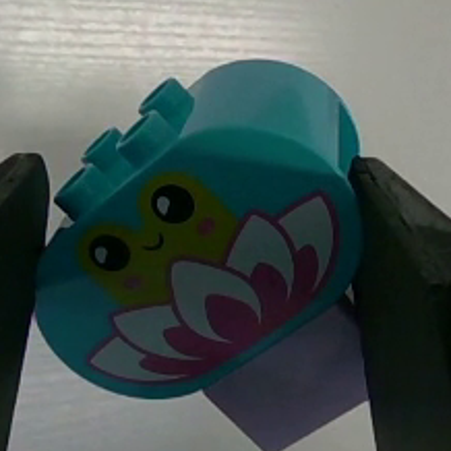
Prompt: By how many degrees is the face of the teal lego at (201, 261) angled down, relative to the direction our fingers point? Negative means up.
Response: -30

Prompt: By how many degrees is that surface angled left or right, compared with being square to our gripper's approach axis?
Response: 7° left.

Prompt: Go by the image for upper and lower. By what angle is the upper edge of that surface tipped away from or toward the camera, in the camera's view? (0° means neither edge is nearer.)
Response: 34° toward the camera.

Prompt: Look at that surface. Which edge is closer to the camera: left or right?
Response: The right edge.

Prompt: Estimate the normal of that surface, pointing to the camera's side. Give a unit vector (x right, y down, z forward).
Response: [-0.10, 0.51, -0.85]

